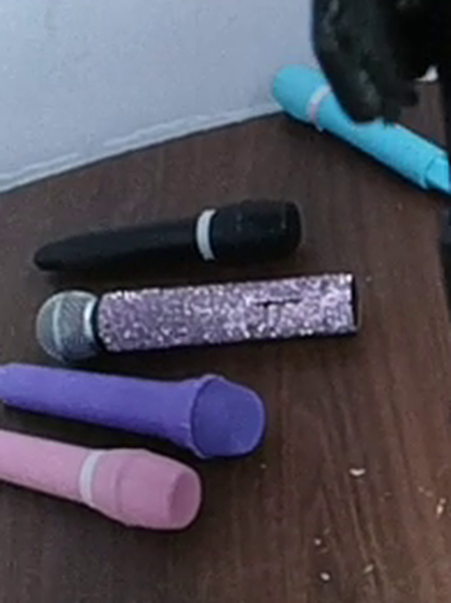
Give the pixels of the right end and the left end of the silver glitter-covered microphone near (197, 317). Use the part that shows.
(356, 302) and (37, 334)

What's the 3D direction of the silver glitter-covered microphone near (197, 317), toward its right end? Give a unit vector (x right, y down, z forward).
(0.94, -0.08, -0.33)

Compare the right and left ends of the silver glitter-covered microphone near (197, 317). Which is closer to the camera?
the right end

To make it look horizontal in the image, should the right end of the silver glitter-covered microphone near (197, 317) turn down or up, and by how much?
turn it 6 degrees down

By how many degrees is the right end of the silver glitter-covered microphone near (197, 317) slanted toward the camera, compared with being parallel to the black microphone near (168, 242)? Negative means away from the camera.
-8

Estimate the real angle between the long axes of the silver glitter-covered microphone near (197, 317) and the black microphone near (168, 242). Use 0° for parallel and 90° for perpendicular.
8 degrees

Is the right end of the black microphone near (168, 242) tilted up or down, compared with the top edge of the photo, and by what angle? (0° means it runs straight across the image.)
8 degrees up

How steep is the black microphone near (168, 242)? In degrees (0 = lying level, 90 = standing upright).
4 degrees

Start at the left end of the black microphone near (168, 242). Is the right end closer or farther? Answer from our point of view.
closer

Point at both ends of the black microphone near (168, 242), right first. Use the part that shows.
(300, 226) and (35, 262)

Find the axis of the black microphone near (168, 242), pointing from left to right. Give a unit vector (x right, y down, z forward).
(0.88, -0.07, -0.47)

